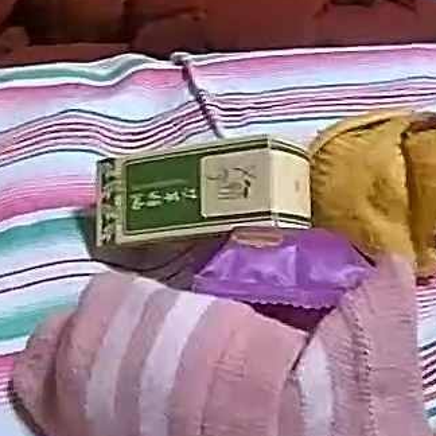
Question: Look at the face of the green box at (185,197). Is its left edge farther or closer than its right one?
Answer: Farther.

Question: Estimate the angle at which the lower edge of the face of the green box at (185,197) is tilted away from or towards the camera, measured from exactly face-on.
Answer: Towards by 6°.

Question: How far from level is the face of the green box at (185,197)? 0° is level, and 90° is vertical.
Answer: 54°.

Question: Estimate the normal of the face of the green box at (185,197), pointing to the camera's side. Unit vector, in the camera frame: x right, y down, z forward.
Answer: (-0.49, -0.07, -0.87)

